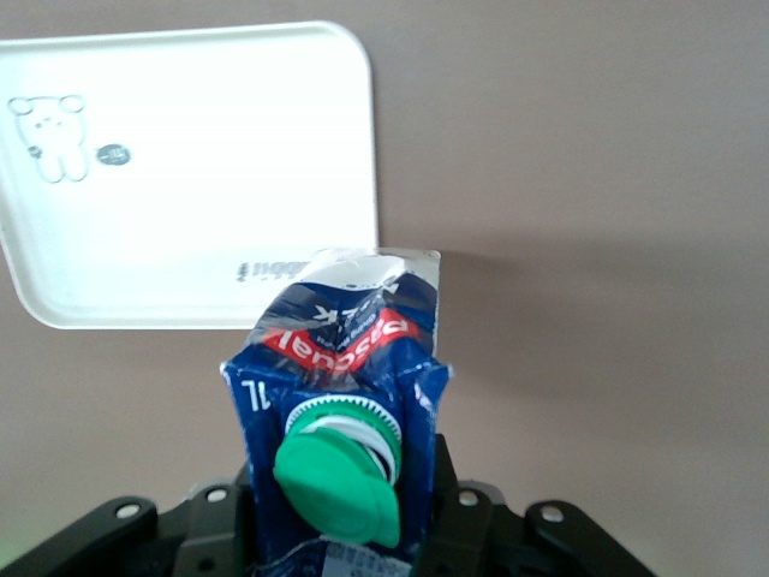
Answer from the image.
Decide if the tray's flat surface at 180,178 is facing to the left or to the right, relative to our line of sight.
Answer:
To the left.
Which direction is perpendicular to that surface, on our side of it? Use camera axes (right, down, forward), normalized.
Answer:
[-0.10, 0.32, -0.94]
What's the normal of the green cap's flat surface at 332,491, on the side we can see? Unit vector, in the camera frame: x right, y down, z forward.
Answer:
[-0.29, 0.29, -0.91]
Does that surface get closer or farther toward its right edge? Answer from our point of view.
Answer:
Closer.
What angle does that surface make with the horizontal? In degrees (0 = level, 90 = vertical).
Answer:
11 degrees.
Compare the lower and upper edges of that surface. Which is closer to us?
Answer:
The upper edge.
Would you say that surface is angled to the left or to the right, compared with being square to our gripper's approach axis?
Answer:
To the left.
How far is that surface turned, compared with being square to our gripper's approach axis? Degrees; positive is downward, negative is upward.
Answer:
11
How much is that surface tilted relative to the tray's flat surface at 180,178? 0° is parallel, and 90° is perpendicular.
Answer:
11 degrees.
